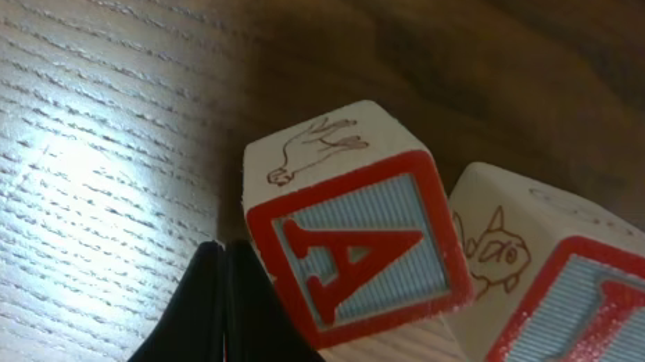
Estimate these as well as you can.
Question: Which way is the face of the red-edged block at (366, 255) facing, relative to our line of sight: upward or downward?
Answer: down

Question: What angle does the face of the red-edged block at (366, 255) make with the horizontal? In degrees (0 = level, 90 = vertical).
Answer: 4°

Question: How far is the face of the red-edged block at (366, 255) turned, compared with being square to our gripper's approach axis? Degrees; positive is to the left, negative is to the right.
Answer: 4

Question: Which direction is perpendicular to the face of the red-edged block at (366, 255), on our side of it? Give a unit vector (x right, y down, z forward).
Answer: [0.15, 0.34, -0.93]

